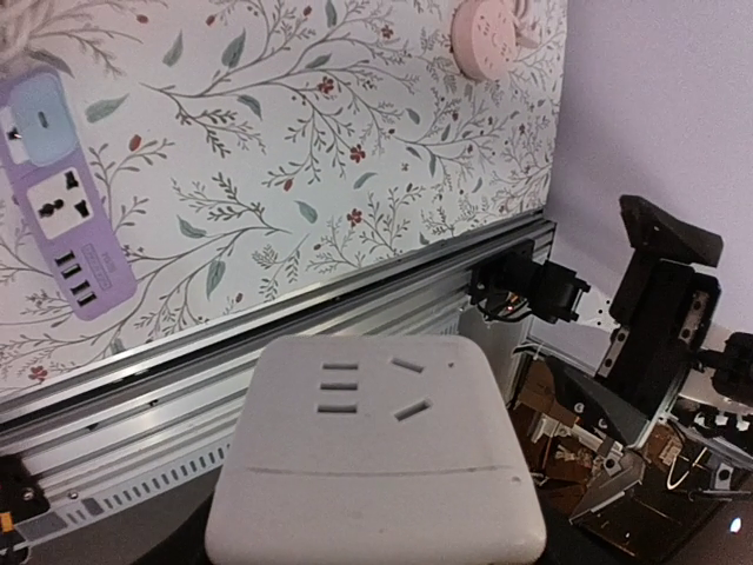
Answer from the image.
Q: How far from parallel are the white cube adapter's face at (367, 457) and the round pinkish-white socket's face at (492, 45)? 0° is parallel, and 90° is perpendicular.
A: 89 degrees.
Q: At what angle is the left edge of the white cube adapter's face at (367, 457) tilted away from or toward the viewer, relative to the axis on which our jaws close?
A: Away from the viewer by 3 degrees.
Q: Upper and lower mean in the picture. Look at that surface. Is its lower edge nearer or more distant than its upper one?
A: Nearer.
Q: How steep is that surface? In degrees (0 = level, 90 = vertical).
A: 90 degrees.
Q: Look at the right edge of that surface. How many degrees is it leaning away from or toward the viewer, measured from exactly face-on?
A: Toward the viewer by 4 degrees.
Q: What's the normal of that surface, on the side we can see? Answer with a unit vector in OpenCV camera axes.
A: (-0.05, -0.85, -0.52)
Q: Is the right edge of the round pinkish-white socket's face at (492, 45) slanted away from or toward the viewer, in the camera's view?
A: Away from the viewer.
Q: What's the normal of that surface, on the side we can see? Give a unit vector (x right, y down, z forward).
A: (0.68, 0.37, -0.63)
